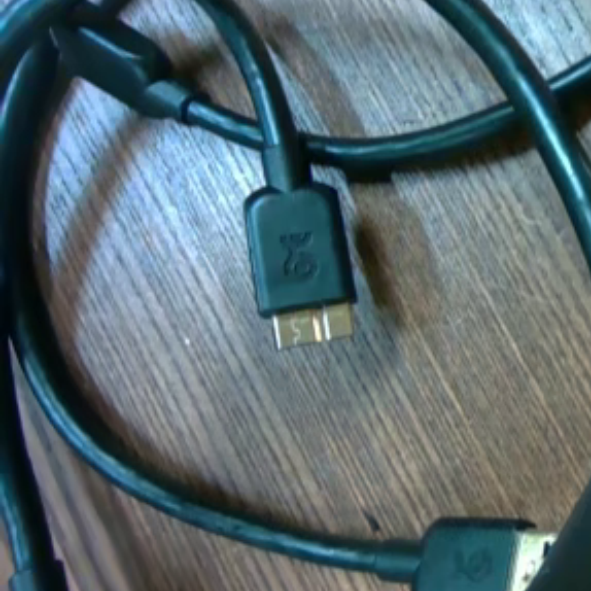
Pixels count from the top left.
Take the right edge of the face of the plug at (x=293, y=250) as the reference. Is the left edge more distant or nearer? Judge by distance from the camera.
More distant
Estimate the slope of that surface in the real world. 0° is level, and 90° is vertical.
10°
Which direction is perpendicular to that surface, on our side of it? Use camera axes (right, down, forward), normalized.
x=-0.44, y=-0.02, z=-0.90
